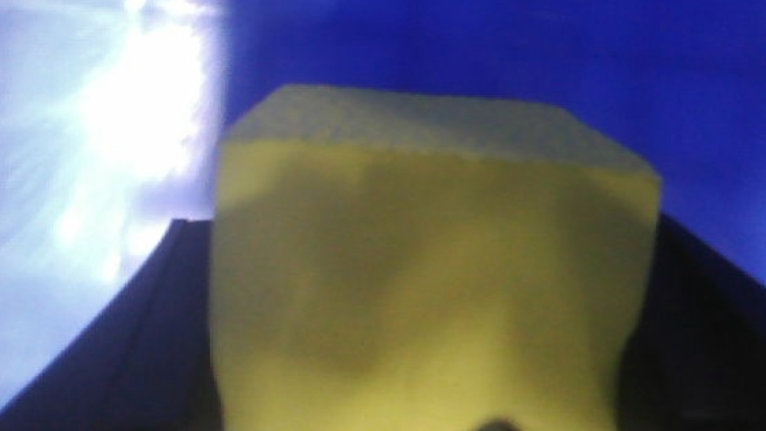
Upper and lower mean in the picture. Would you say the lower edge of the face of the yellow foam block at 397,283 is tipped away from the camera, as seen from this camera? Yes
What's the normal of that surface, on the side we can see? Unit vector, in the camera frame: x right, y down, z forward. x=-0.01, y=0.13, z=-0.99
